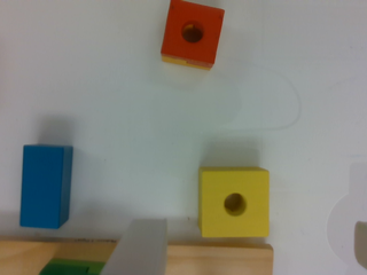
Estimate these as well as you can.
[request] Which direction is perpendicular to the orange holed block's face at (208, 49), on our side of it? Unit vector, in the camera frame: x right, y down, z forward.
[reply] x=0.00, y=0.02, z=-1.00
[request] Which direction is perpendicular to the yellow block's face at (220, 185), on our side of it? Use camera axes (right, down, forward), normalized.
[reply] x=0.04, y=0.03, z=-1.00
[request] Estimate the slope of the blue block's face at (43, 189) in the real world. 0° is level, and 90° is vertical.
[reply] 1 deg
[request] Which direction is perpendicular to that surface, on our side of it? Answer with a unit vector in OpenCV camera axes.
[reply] x=0.04, y=0.02, z=-1.00
